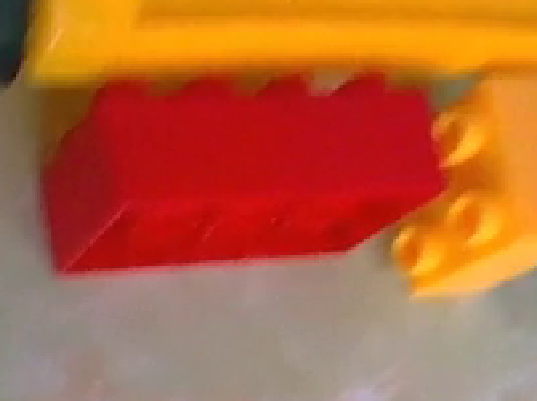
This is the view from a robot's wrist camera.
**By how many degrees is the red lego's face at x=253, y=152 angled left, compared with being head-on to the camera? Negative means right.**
-32

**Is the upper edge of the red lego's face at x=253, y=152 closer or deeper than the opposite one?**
deeper

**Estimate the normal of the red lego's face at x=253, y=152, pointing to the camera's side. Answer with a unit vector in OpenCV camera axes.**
x=0.49, y=-0.39, z=-0.78

